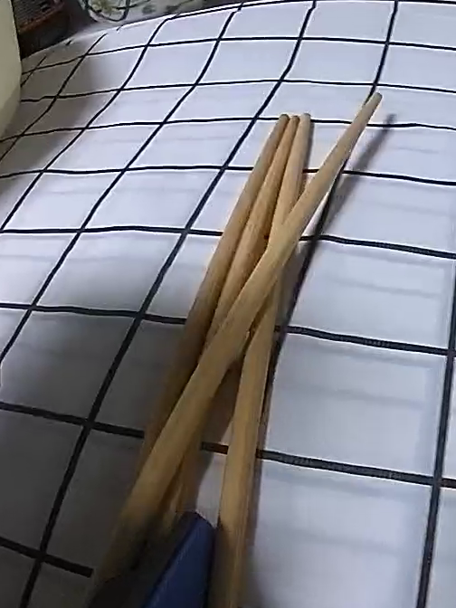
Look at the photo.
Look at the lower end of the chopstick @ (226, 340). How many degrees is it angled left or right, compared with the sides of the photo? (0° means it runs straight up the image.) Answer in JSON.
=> {"direction": "left", "degrees": 29}
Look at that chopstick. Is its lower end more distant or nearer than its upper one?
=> Nearer
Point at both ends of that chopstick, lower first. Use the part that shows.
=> (100, 599) and (379, 95)
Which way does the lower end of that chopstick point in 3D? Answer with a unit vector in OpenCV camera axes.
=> [-0.43, 0.71, -0.56]
